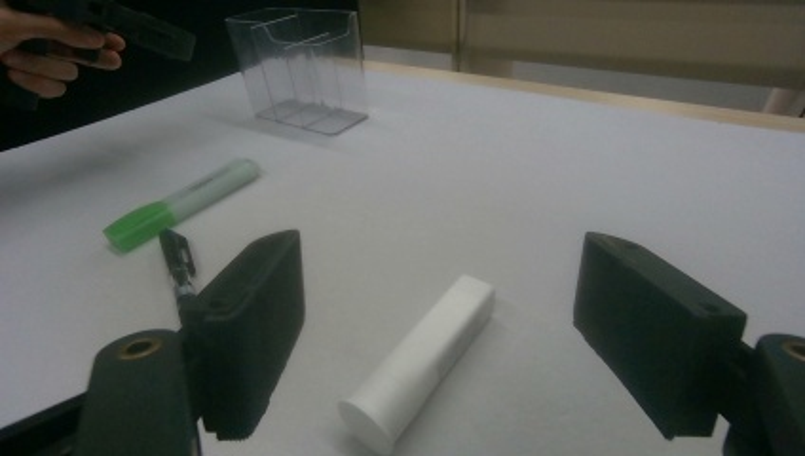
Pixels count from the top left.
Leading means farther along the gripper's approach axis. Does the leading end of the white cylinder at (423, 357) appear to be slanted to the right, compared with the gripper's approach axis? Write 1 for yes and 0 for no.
1
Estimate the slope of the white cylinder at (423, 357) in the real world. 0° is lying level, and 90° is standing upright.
3°
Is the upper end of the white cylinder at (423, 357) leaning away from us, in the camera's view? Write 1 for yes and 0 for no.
1
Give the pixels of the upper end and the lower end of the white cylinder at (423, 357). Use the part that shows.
(486, 282) and (354, 438)
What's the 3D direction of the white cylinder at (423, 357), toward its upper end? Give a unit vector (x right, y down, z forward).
x=0.60, y=-0.47, z=0.65
